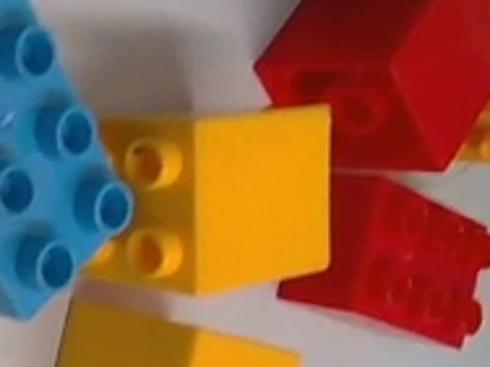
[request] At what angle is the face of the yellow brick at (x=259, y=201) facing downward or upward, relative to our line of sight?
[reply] 7 degrees downward
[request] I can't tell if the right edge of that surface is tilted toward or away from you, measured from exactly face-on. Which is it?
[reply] away from me
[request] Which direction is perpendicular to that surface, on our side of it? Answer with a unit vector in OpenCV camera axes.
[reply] [0.80, 0.06, -0.60]
